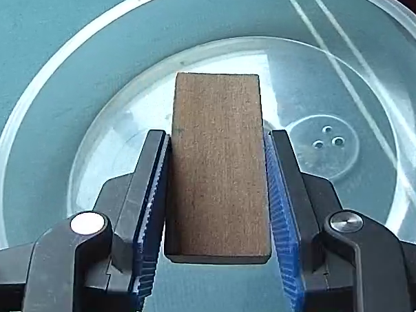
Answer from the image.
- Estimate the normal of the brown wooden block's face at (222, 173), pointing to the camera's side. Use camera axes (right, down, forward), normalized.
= x=-0.02, y=-0.42, z=-0.91
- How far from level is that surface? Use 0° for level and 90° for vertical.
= 16 degrees
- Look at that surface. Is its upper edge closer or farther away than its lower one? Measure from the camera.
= farther away
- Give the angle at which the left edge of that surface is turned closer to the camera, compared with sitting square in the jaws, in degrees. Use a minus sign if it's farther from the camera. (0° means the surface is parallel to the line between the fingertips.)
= 0
